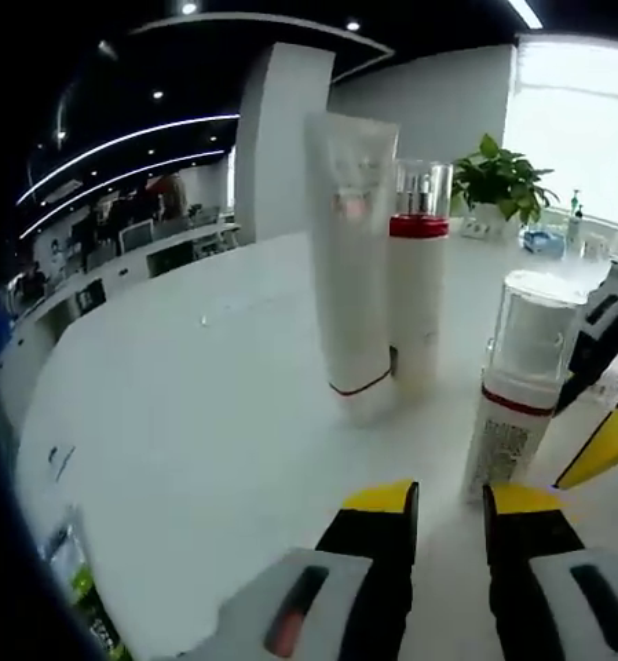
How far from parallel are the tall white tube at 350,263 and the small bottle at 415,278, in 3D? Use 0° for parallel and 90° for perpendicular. 0 degrees
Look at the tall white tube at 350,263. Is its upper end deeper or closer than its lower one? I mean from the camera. Closer
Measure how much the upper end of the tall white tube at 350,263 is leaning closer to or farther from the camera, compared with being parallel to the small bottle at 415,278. 0 degrees
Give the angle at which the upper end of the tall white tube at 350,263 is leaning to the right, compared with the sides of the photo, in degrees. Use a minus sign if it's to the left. -2
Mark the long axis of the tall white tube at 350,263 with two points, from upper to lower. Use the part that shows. 354,111 and 364,416
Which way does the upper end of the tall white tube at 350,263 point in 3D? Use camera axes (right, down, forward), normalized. [-0.15, -0.90, -0.41]
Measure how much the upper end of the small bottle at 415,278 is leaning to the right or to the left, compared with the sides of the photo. 2 degrees to the right
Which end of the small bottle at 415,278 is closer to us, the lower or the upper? The upper end
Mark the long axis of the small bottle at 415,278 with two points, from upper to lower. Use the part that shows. 421,160 and 413,397
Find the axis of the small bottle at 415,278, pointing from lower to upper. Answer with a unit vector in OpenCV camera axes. [-0.15, -0.90, -0.41]
